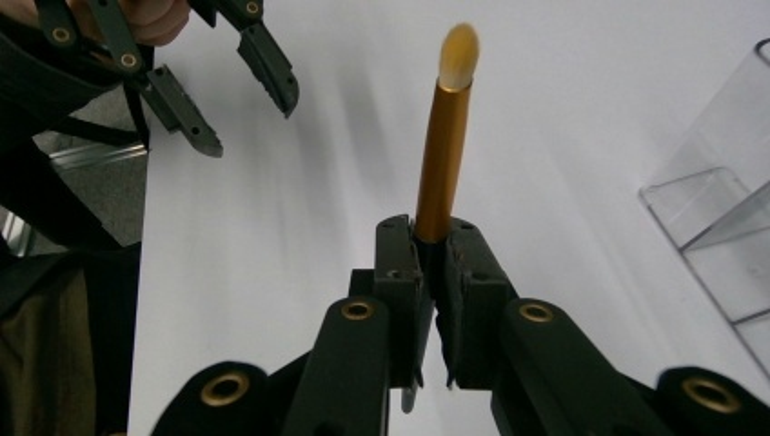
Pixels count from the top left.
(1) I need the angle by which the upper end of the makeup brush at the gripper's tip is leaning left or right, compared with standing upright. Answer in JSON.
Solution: {"direction": "right", "degrees": 9}
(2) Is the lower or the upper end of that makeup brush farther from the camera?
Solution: the lower end
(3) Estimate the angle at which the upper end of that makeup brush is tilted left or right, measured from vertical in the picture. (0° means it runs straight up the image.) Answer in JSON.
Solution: {"direction": "right", "degrees": 9}
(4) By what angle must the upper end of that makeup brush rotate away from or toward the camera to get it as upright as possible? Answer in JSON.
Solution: {"turn": "toward", "degrees": 34}
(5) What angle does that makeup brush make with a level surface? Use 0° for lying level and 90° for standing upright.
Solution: 55°
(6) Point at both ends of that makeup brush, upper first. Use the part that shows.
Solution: (463, 23) and (430, 243)
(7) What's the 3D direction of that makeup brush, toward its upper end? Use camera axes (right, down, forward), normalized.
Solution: (0.08, -0.88, -0.47)
